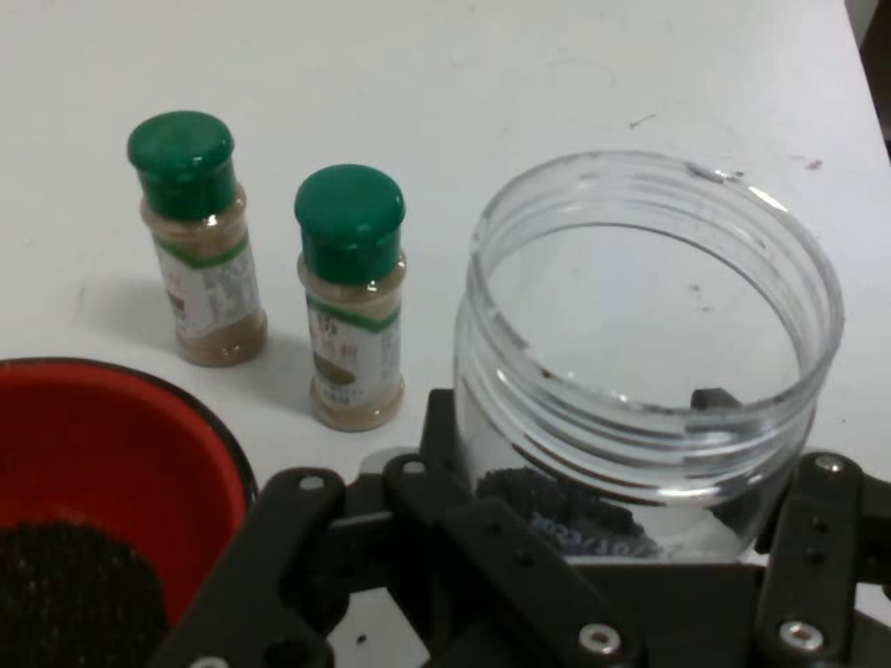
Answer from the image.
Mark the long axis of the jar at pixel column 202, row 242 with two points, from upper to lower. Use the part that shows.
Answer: column 173, row 112 and column 230, row 365
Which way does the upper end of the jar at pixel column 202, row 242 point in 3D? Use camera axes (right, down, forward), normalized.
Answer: (0.02, -0.72, -0.69)
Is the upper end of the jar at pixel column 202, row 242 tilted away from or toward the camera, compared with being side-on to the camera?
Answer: Toward.
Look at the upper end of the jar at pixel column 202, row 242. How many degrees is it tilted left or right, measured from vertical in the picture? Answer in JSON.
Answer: {"direction": "left", "degrees": 13}
